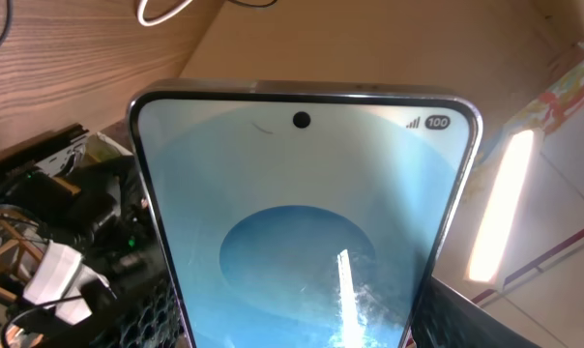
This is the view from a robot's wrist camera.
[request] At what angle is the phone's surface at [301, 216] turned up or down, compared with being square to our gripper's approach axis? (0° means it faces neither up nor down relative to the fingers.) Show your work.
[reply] Normal (right, down, forward): [-0.04, 0.48, -0.88]
Fingers: [0.02, -0.44, 0.90]
Result: Down by 3°.
